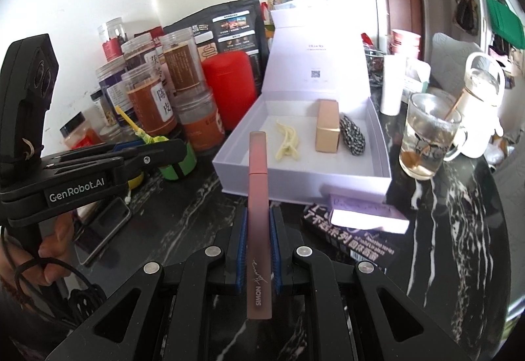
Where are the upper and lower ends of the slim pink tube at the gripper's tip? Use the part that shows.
(258, 131) and (259, 319)
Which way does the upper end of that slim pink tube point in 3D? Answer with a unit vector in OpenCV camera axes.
[-0.02, -0.85, 0.53]
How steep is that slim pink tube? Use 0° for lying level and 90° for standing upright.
12°
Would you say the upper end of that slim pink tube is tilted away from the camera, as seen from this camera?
Yep
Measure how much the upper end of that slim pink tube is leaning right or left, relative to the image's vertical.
0°
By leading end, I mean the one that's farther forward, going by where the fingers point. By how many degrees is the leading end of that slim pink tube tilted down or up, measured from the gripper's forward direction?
Up by 37°
